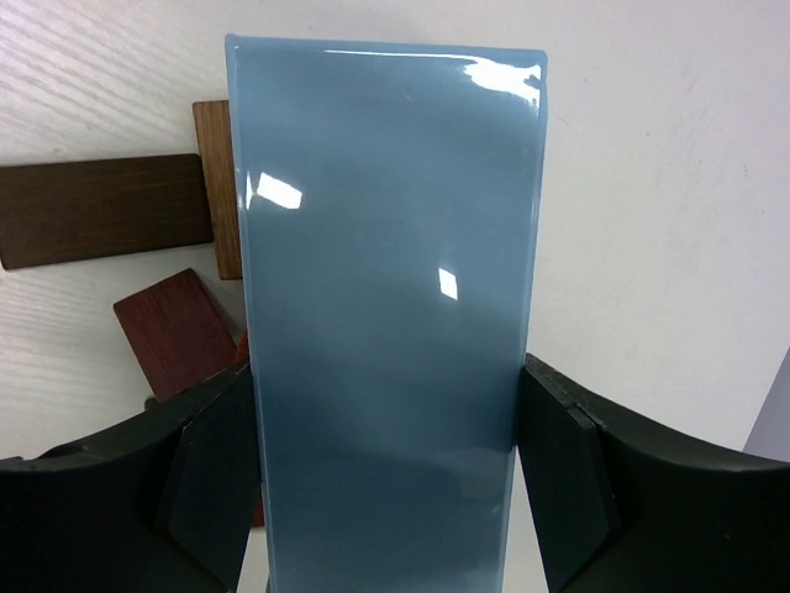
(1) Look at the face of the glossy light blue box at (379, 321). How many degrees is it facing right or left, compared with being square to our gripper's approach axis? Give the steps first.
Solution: Normal (right, down, forward): [0.11, 0.28, -0.95]
Fingers: [0.00, -0.76, 0.65]
Result: right by 8 deg
